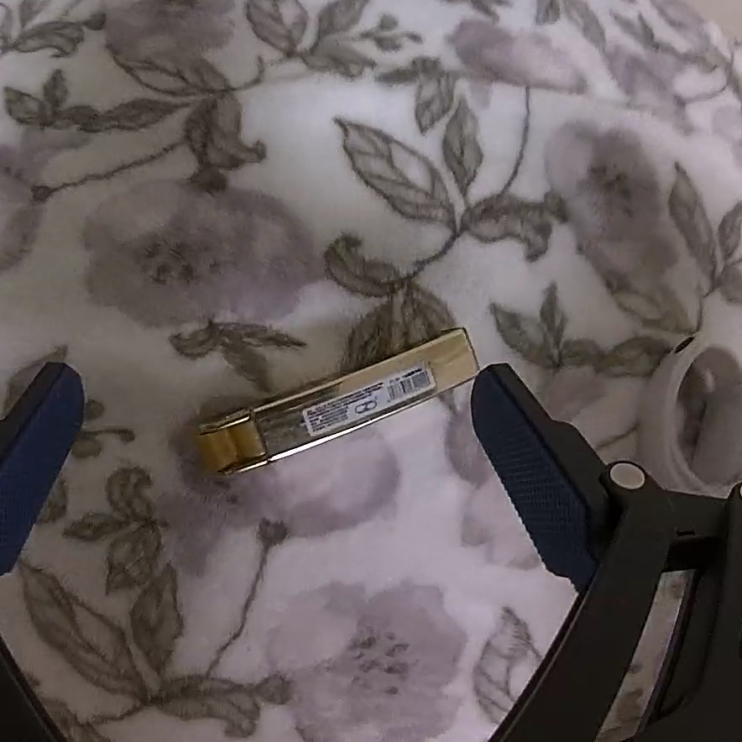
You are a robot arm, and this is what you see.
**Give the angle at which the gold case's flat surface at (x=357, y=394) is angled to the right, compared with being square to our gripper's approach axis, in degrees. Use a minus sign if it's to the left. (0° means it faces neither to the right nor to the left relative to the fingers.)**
2

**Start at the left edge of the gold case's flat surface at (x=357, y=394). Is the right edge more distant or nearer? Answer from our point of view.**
More distant

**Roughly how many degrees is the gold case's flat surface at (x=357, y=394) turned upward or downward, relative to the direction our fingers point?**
30° up

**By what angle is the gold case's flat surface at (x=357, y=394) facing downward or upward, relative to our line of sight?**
4° down

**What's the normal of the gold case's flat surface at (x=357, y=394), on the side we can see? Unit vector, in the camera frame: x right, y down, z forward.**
[0.23, 0.02, -0.97]

